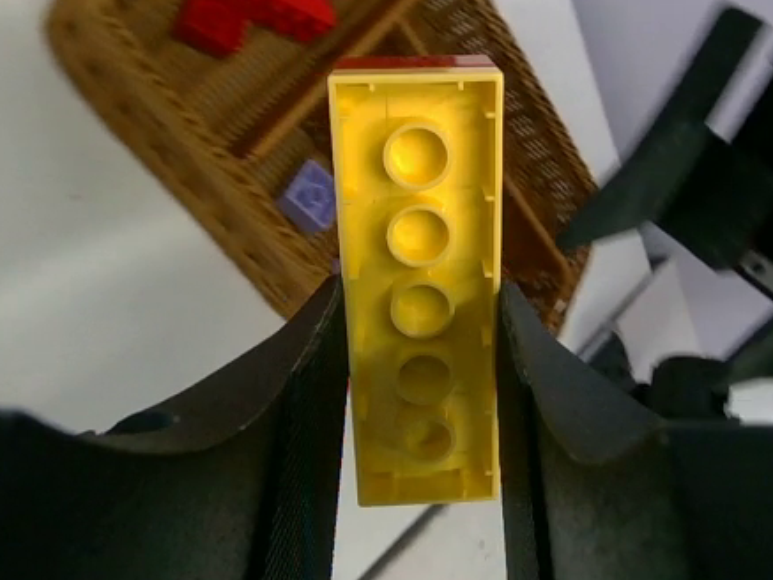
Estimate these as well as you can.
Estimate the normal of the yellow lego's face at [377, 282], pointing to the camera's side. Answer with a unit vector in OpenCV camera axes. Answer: x=-0.04, y=0.40, z=-0.92
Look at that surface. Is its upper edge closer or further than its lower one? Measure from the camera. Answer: closer
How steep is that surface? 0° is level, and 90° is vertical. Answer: 53°
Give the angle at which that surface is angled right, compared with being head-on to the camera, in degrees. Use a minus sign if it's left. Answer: -3
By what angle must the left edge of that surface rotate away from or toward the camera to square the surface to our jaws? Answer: turn it 4° away from the camera
